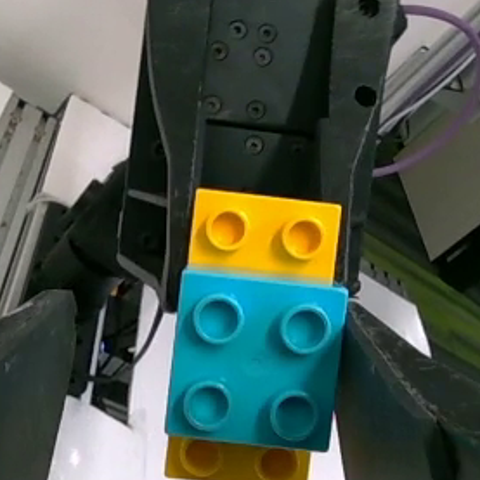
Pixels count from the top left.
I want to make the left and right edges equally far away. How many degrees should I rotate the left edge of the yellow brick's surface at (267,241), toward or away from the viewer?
Turn it 5° away from the viewer.
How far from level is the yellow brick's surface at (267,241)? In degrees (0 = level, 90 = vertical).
52°.
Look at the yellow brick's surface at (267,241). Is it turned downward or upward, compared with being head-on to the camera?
Upward.
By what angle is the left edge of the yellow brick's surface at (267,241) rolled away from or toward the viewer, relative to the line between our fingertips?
2° toward the viewer.
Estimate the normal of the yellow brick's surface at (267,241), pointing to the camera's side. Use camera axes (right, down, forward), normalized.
(0.05, -0.18, -0.98)
